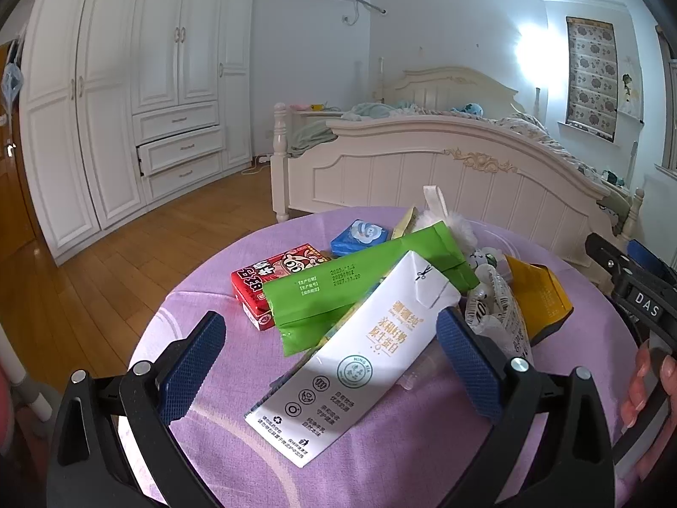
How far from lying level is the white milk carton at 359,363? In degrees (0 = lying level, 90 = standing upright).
31°
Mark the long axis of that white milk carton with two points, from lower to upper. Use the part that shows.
274,448 and 434,266
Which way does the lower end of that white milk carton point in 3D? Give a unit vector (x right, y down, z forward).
(-0.65, 0.73, -0.23)
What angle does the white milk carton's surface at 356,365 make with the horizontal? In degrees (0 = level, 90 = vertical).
40°
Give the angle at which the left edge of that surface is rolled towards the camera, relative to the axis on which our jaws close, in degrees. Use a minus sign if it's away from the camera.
-1
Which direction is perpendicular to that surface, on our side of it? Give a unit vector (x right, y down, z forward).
(0.02, -0.28, -0.96)
